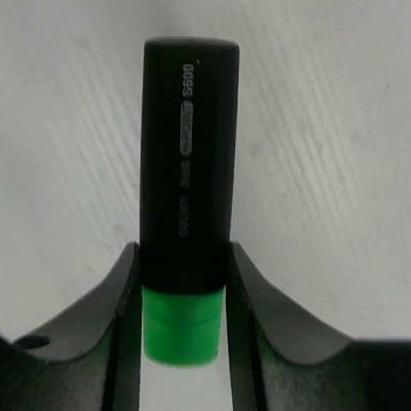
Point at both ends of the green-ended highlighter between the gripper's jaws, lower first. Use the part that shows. (180,365) and (191,37)
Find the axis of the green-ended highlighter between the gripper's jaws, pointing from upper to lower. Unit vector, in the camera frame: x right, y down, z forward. (-0.04, 0.96, 0.26)
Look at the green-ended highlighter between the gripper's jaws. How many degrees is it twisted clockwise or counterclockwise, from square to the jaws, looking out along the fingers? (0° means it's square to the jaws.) 2 degrees clockwise
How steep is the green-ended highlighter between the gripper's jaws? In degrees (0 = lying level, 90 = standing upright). 3 degrees
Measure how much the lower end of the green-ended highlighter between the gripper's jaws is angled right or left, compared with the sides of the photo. 2 degrees left
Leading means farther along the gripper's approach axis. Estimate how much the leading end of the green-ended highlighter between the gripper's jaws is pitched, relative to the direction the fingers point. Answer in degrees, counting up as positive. 53
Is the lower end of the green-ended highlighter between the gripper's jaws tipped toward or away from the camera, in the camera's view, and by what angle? 16 degrees away from the camera
